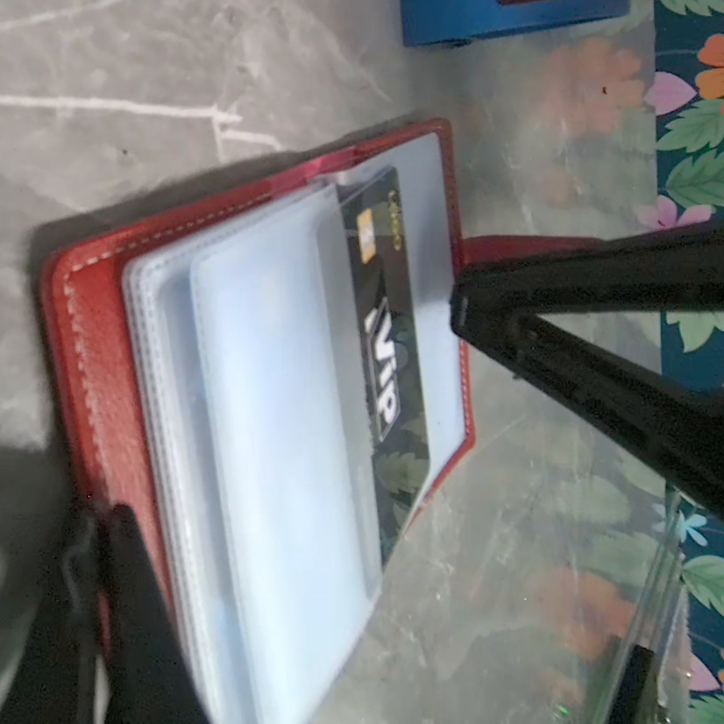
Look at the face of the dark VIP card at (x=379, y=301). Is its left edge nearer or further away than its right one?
Nearer

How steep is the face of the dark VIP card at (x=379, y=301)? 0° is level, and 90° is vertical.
5°

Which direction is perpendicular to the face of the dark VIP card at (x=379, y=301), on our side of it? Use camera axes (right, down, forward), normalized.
(0.90, 0.08, -0.44)

